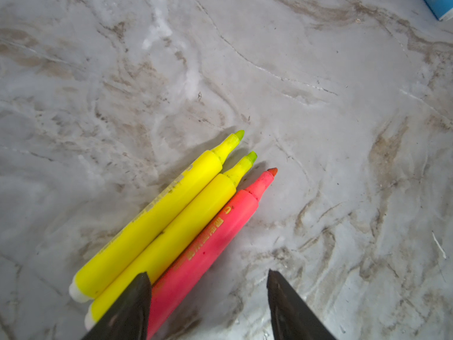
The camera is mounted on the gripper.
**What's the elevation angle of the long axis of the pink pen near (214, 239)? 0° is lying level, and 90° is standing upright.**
1°.

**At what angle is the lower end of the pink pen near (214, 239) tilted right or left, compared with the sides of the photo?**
Left by 40°.

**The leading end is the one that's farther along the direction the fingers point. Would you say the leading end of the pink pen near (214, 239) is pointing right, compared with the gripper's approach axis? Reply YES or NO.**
YES

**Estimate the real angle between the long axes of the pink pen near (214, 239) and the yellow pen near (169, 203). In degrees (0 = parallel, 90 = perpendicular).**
1°.

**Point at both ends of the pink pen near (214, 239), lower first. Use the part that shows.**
(139, 328) and (274, 167)

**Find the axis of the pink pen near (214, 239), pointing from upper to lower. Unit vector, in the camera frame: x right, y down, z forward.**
(-0.66, 0.68, -0.31)

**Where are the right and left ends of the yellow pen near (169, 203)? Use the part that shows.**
(243, 130) and (73, 299)

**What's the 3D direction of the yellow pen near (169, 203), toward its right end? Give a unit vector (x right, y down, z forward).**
(0.68, -0.66, 0.33)

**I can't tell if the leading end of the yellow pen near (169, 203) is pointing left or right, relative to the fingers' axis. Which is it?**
Right.

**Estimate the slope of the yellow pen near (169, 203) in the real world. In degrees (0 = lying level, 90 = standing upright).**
1°.

